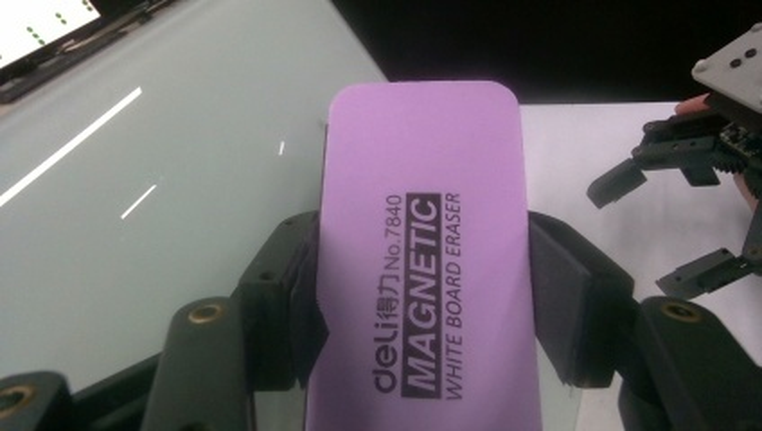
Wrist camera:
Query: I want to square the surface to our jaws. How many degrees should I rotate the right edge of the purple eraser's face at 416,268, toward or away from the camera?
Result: turn it 2 degrees away from the camera
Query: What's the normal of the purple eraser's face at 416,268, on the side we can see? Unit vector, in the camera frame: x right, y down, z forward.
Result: x=-0.03, y=-0.27, z=-0.96
